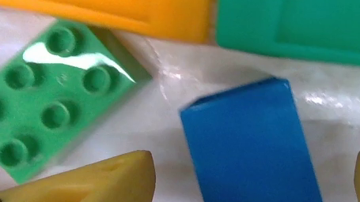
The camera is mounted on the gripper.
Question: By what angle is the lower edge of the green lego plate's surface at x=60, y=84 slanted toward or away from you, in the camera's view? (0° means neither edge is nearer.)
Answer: 3 deg away from me

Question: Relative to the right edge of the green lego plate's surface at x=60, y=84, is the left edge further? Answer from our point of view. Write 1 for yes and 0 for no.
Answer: 1

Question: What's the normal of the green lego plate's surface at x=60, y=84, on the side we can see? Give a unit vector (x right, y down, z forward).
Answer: [-0.18, 0.12, -0.98]

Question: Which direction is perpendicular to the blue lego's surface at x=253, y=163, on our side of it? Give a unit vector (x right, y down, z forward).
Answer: [-0.20, 0.18, -0.96]

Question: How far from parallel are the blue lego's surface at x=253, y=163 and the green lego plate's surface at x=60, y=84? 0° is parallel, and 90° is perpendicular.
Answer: 4 deg

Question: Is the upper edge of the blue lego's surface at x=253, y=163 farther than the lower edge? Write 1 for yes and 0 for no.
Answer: 0

